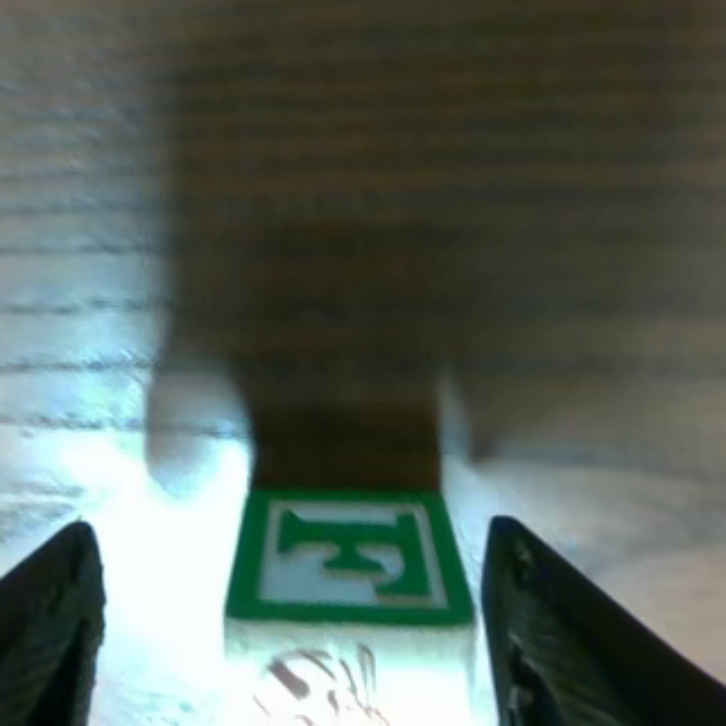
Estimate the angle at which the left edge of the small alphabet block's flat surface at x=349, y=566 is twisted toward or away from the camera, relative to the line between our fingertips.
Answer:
Away by 1 deg
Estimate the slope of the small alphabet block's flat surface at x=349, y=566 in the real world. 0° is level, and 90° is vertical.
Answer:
88 deg
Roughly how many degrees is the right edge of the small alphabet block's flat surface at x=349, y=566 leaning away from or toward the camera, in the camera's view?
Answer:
Away by 3 deg
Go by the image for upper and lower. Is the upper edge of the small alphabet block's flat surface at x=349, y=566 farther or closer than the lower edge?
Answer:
Farther
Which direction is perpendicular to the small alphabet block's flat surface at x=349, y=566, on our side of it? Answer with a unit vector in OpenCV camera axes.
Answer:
x=0.03, y=-0.93, z=-0.38
